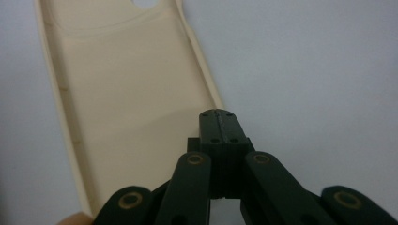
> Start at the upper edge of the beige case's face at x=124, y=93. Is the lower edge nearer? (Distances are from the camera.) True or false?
True
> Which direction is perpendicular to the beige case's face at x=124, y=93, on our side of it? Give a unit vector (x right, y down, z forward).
[0.02, -0.16, -0.99]
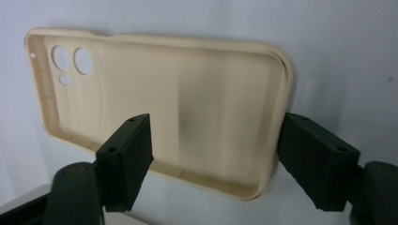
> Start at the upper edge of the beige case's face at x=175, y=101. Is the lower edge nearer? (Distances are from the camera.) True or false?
False
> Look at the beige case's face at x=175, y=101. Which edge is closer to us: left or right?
Right
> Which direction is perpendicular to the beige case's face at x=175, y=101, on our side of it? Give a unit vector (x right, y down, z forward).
[-0.37, 0.30, -0.88]
